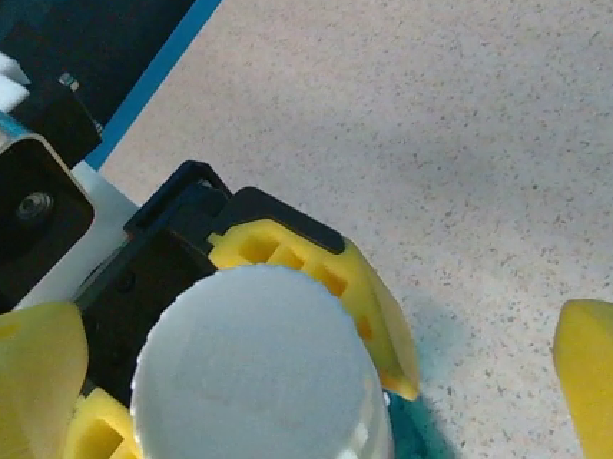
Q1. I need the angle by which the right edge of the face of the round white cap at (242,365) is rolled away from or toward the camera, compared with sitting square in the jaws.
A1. Toward the camera by 6 deg.

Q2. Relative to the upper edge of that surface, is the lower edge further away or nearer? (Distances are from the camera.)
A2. Nearer.

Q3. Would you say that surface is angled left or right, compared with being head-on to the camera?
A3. Left.

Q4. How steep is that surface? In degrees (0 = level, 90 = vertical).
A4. 27 deg.

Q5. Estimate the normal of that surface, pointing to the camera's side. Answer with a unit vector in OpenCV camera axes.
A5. x=-0.13, y=-0.44, z=-0.89

